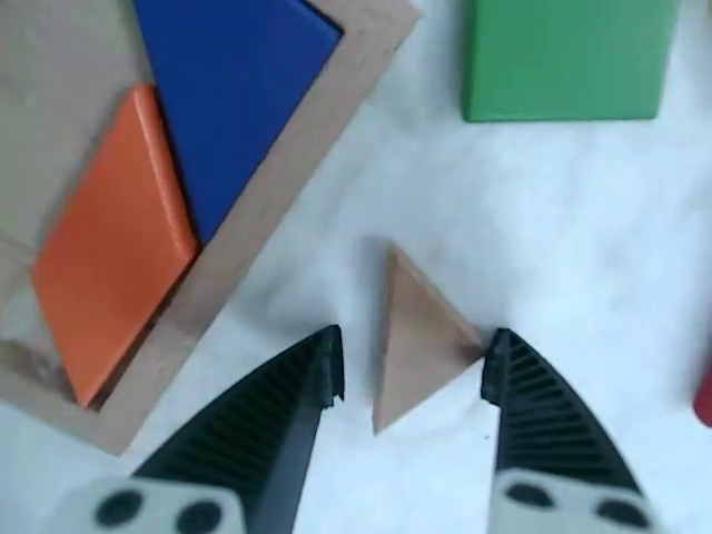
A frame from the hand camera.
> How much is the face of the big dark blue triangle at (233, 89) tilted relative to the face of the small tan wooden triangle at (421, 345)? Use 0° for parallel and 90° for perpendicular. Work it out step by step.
Normal (right, down, forward): [-0.03, 0.36, -0.93]
Other normal: [0.02, 0.35, -0.94]
Result: 3°.
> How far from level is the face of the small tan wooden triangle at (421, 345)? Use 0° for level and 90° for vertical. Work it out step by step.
Normal (right, down, forward): [0.02, 0.35, -0.94]
Up: [-0.02, 0.38, -0.93]
Result: 3°.
